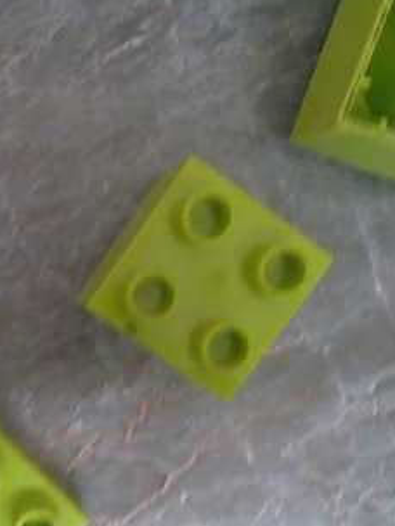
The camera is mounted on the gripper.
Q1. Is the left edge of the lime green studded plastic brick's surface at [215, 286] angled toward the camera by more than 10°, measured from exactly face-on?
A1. Yes.

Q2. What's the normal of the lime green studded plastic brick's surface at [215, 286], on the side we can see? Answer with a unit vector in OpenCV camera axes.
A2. x=0.28, y=0.03, z=-0.96

